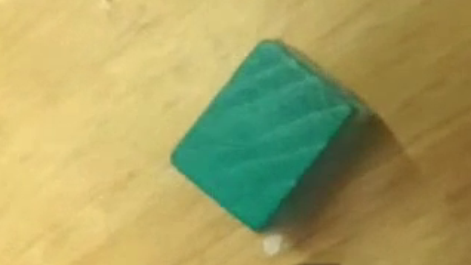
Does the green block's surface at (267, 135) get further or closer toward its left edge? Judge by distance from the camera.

Further

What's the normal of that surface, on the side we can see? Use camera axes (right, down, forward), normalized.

[-0.26, -0.03, -0.97]

